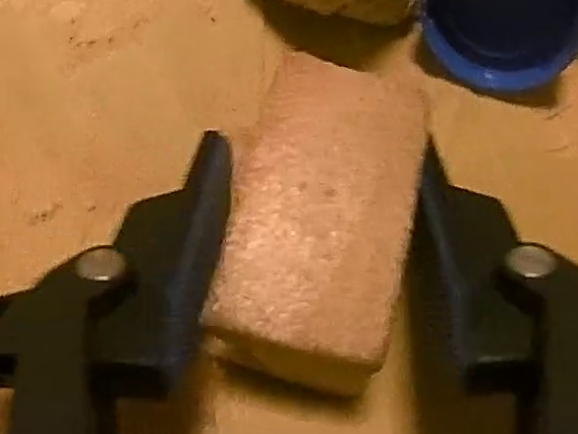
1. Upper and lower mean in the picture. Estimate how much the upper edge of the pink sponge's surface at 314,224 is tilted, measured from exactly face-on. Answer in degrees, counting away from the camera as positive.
18
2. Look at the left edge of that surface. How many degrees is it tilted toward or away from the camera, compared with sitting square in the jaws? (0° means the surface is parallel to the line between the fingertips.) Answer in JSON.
{"direction": "toward", "degrees": 4}
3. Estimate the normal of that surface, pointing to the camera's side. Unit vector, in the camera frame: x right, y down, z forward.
x=0.05, y=-0.32, z=-0.95
